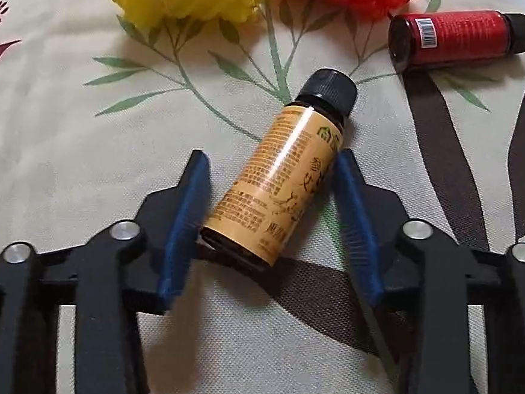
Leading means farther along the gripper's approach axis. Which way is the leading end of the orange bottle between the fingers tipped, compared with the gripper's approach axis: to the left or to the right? Right.
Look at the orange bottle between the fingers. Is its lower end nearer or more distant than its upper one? Nearer.
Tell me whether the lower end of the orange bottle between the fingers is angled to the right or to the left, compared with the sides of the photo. Left.
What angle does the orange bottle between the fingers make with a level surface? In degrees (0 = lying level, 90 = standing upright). 3 degrees.
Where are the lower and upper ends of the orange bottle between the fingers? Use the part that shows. column 229, row 264 and column 342, row 73
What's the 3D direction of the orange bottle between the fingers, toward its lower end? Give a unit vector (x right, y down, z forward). (-0.49, 0.81, -0.31)
